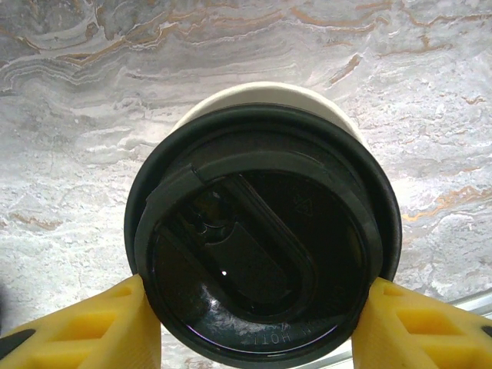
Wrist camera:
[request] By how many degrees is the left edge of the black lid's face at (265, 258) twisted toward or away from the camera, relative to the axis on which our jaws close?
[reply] Away by 1°.
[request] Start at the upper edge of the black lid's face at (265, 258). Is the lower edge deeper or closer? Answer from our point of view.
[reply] Deeper.
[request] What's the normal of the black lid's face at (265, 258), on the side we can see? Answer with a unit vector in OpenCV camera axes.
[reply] x=-0.04, y=0.30, z=-0.95
